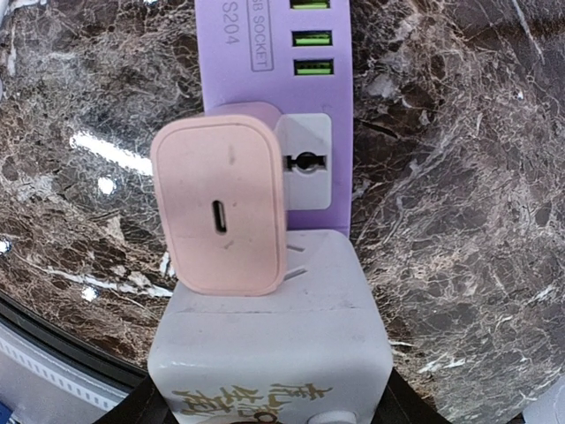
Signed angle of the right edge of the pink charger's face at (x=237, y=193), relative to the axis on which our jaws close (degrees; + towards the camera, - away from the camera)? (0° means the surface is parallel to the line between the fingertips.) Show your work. Normal (right, down, forward): (-0.03, 0.41, -0.91)
Line between the fingertips: (1.00, -0.01, 0.02)
Result: 3
